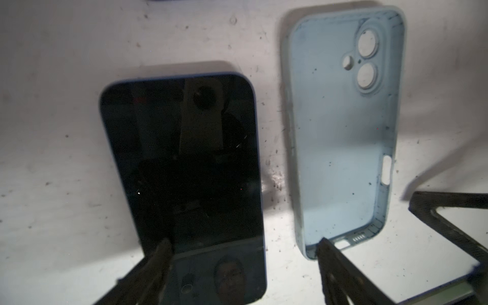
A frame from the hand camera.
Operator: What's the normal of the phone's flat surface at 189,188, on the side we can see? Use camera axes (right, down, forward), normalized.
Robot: (0.20, 0.29, -0.94)
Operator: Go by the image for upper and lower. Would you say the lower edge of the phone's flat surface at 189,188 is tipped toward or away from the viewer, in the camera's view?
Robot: Away from the viewer
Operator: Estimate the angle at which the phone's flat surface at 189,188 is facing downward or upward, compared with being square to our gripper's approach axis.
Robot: Upward by 11 deg
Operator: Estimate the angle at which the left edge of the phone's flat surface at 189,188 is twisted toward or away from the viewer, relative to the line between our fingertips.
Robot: Toward the viewer by 11 deg
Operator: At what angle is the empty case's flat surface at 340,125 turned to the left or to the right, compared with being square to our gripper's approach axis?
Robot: To the right by 13 deg
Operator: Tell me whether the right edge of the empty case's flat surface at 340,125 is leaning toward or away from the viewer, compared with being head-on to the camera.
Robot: Away from the viewer
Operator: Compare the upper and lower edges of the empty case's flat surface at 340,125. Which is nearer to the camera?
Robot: The upper edge
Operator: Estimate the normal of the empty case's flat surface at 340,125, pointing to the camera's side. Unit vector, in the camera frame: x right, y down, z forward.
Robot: (0.24, 0.26, -0.94)
